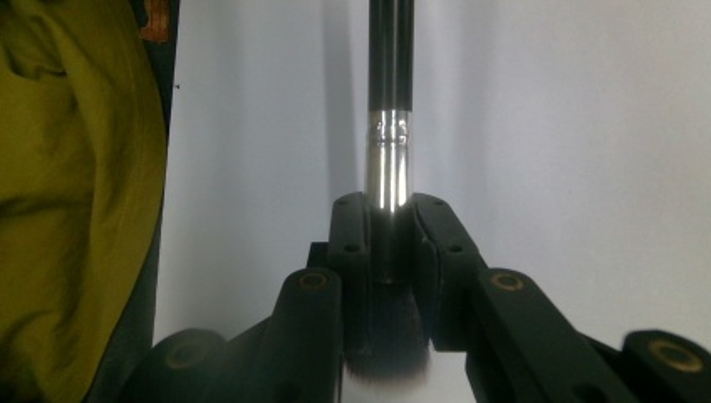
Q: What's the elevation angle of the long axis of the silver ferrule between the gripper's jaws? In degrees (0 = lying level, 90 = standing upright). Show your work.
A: Ends: upper (390, 109); lower (390, 212)
Axis, lower to upper (right, down, forward): (-0.03, -0.97, -0.26)
Up: (-0.05, -0.11, -0.99)
Result: 22 degrees
